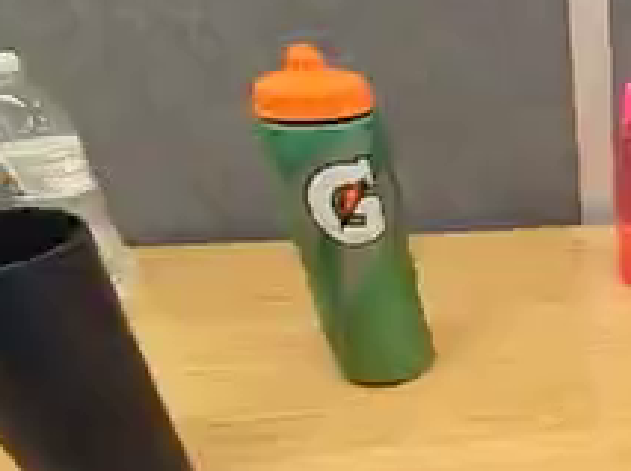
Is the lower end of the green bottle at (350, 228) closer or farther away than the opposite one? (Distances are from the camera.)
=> Farther away
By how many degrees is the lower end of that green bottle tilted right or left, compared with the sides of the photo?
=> Right by 15°
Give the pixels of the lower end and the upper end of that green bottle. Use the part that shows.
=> (393, 383) and (300, 45)
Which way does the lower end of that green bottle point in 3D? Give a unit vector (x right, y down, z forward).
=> x=0.21, y=0.93, z=0.31
